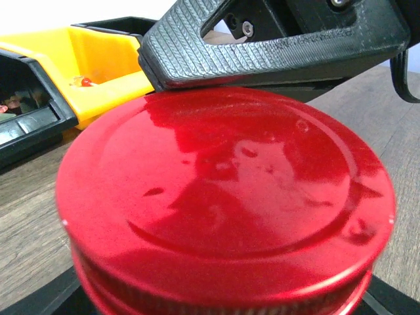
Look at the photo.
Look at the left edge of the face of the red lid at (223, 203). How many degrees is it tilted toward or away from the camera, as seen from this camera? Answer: 4° toward
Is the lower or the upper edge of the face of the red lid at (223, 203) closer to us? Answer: lower
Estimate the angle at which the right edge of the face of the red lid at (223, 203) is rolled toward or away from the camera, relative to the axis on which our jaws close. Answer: 2° away
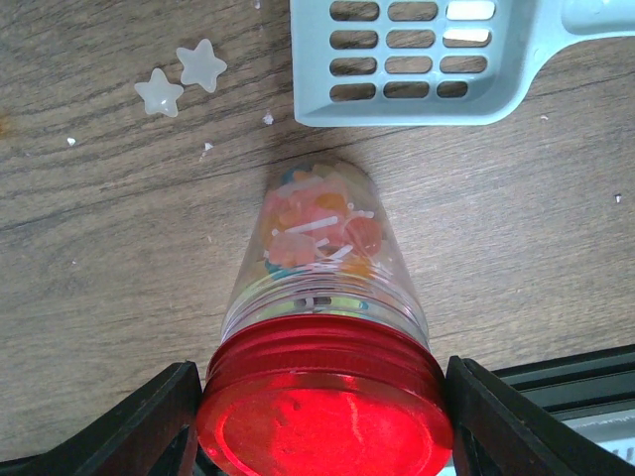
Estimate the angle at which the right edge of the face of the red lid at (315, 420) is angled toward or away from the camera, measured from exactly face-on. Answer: 6° toward
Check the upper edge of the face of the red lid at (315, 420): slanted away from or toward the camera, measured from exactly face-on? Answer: toward
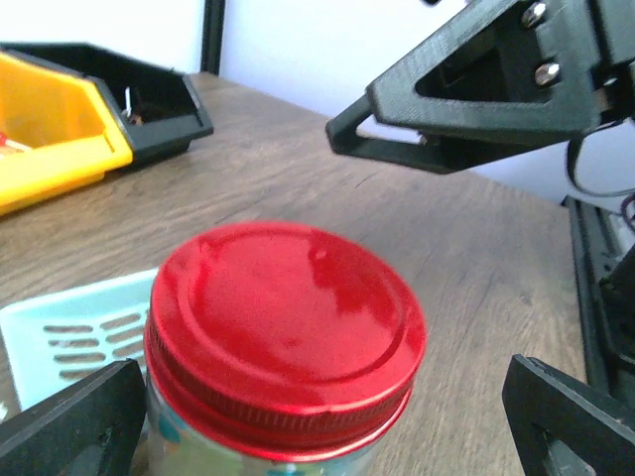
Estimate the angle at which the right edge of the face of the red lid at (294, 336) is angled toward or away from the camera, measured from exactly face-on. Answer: 14° away
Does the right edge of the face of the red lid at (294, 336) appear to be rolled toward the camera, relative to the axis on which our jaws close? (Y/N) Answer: N
